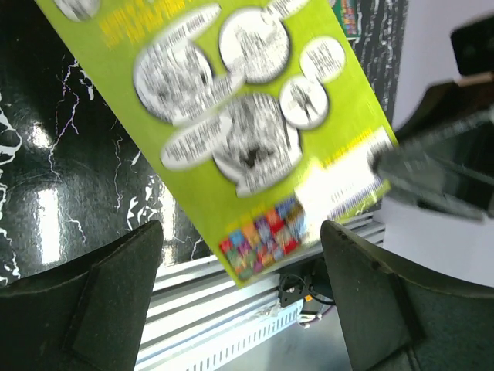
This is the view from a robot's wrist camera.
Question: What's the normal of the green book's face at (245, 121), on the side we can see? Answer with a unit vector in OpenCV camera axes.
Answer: x=0.24, y=0.12, z=-0.96

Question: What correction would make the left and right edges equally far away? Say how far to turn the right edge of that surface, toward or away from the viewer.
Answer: turn it toward the viewer by 13°

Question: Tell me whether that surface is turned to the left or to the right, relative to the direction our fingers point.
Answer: right

